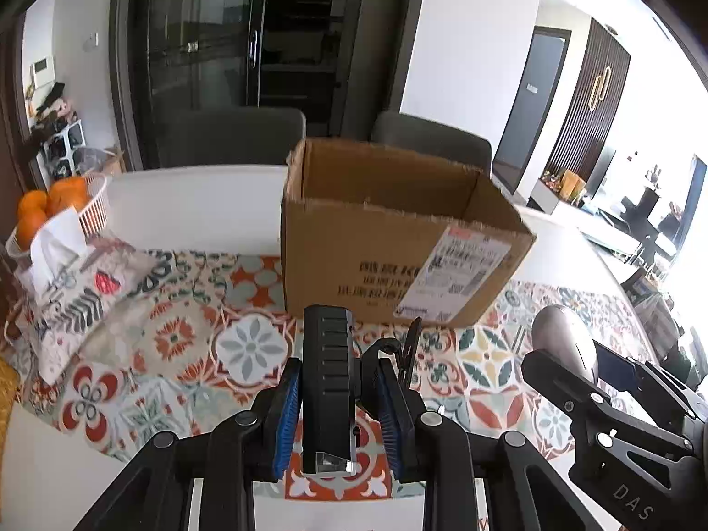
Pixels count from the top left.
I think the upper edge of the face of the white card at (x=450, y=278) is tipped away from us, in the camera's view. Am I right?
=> no
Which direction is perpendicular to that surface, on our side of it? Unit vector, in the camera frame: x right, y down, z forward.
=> x=0.04, y=0.71, z=-0.70
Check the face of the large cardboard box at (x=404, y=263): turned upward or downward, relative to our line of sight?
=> down
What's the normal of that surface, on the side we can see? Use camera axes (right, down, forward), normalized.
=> x=0.03, y=0.70, z=-0.71
